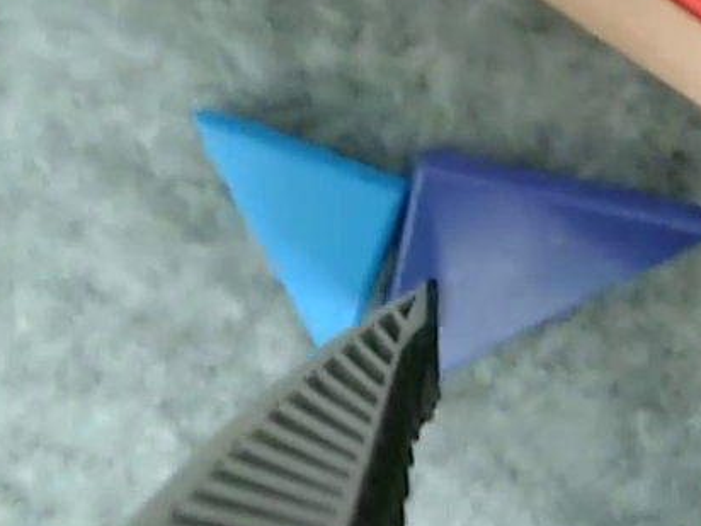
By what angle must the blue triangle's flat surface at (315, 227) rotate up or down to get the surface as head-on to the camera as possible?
Turn it up by 26°
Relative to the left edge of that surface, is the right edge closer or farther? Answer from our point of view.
Closer
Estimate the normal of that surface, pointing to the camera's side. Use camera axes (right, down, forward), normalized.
[-0.22, 0.47, -0.86]
